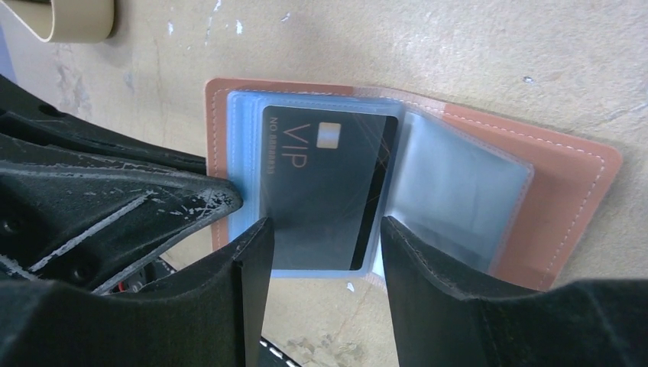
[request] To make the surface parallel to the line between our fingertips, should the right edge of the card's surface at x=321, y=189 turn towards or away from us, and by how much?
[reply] Turn it 7° towards us.
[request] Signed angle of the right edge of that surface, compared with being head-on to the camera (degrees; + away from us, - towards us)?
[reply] 7
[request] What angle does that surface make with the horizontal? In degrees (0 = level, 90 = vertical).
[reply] 44°.
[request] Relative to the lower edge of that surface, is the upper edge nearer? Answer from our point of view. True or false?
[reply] True.
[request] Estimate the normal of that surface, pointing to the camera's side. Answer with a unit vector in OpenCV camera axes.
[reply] (0.11, 0.46, -0.88)
